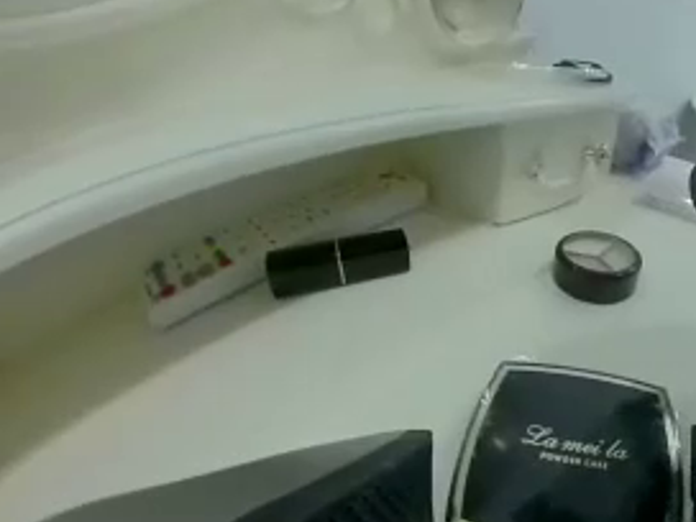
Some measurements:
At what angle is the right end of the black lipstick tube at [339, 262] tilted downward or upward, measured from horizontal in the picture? 12 degrees up.
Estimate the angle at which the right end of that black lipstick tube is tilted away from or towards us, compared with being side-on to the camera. 1 degree towards.
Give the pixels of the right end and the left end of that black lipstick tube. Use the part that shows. [408, 247] and [267, 277]
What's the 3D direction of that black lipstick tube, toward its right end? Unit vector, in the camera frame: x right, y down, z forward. (0.98, -0.21, 0.01)
